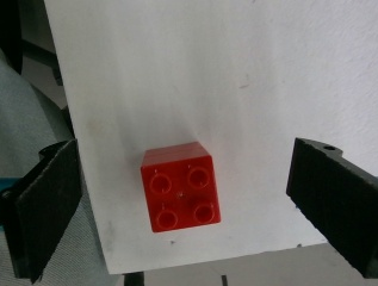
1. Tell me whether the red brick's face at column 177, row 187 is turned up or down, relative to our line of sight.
down
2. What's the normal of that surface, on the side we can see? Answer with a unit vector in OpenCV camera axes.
[0.14, 0.13, -0.98]
